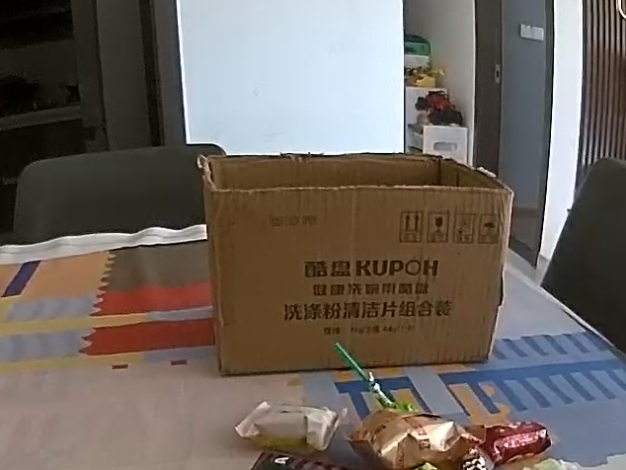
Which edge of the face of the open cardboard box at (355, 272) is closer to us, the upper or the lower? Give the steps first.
Normal (right, down, forward): [0.16, 0.31, -0.94]
Result: Upper.
